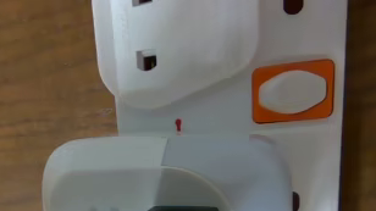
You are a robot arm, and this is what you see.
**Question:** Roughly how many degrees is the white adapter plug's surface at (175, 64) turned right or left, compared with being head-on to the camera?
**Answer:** Left by 17°

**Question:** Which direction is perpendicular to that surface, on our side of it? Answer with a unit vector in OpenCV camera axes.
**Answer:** [-0.25, 0.07, -0.96]

